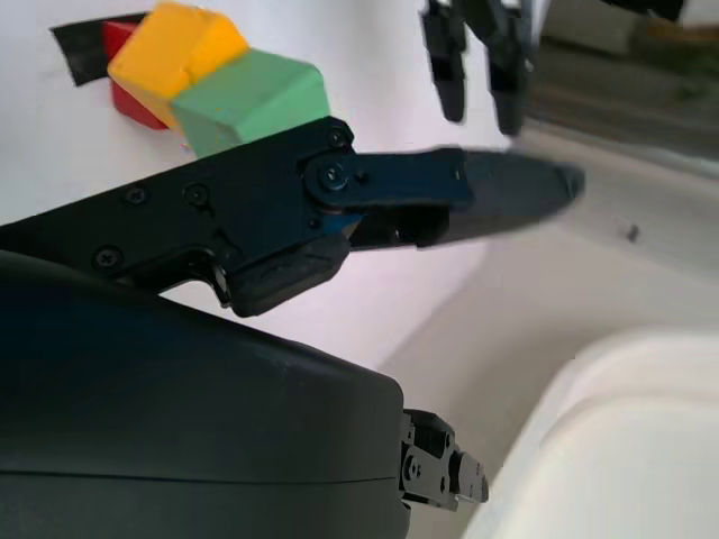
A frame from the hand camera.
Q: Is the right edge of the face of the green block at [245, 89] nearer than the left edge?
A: Yes.
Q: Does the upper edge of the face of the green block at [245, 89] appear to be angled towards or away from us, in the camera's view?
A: Away from us.
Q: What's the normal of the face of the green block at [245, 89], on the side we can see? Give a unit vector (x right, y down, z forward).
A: (-0.21, -0.58, -0.79)
